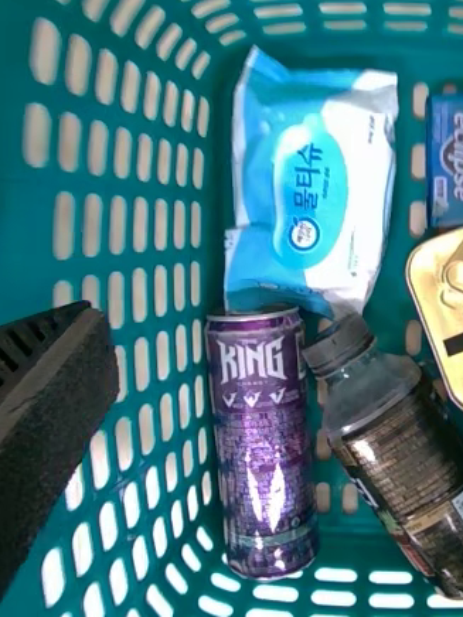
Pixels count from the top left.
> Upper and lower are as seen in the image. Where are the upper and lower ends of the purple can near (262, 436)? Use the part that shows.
(255, 309) and (271, 579)
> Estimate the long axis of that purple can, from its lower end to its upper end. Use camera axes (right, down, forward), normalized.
x=-0.07, y=-0.99, z=-0.14
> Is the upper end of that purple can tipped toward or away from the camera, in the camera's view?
toward
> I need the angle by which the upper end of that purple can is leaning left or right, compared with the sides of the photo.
4 degrees left
